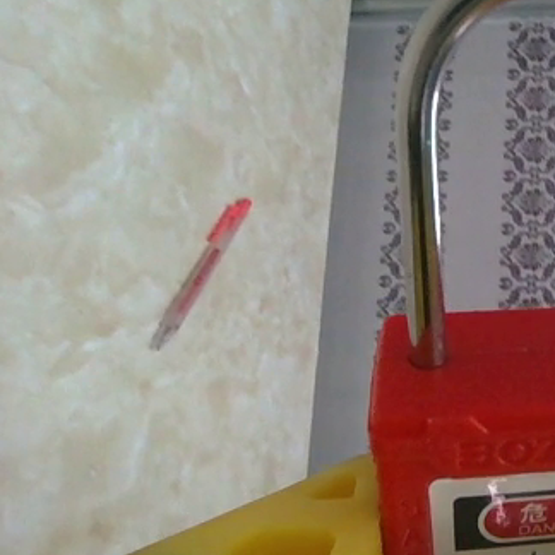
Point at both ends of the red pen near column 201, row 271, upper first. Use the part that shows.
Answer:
column 244, row 197 and column 155, row 349
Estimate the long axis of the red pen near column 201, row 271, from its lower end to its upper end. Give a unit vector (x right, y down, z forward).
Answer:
[0.32, -0.73, 0.60]
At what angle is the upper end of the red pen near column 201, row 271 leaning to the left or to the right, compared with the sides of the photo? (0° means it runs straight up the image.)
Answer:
Right by 31°
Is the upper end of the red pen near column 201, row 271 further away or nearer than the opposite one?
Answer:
Further away
